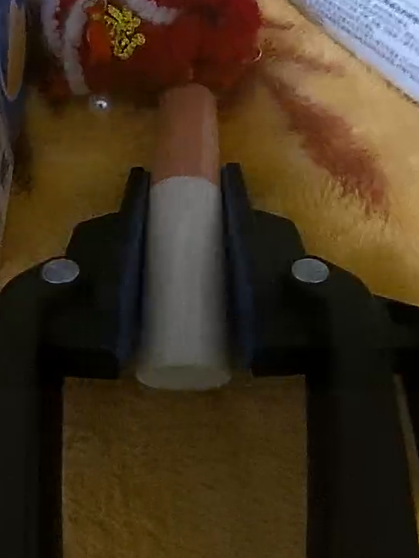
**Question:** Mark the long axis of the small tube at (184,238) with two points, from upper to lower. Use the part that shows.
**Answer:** (185,85) and (183,389)

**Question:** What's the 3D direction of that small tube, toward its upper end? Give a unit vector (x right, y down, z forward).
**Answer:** x=-0.03, y=-0.89, z=0.46

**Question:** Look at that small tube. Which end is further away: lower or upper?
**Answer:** upper

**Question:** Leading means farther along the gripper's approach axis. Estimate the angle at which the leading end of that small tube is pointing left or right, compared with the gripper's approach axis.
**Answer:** right by 1 deg

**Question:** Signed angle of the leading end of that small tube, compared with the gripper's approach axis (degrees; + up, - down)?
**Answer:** 22

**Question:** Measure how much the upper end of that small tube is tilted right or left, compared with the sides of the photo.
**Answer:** 0 deg

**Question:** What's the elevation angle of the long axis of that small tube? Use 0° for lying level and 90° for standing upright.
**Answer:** 10 deg

